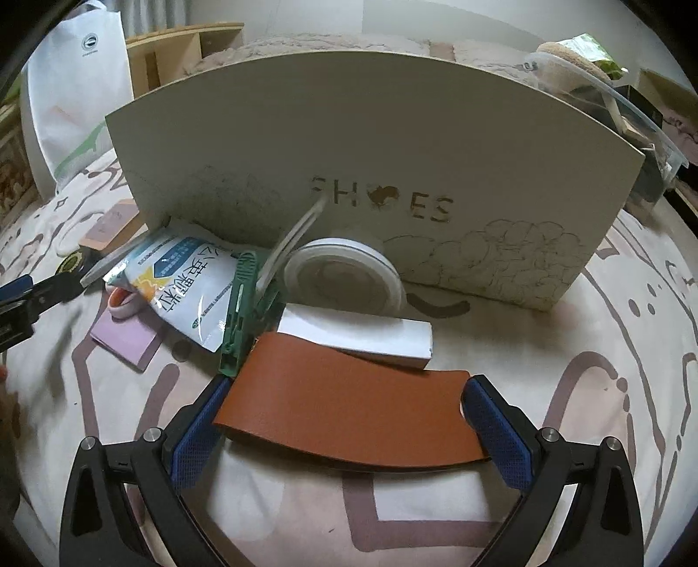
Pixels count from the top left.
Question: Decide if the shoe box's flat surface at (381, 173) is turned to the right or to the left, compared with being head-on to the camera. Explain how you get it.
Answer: Normal (right, down, forward): x=-0.23, y=0.72, z=-0.66
Result: left

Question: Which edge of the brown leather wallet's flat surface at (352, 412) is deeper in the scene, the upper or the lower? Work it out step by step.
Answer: Normal (right, down, forward): x=0.27, y=-0.70, z=-0.67
Result: upper

